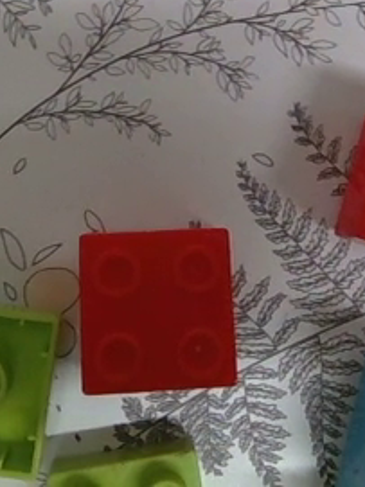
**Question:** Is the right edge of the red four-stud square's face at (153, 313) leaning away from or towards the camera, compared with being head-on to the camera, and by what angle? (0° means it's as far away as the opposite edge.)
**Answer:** Away by 1 degree.

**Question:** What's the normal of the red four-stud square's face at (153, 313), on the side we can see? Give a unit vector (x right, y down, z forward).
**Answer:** x=0.06, y=-0.02, z=-1.00

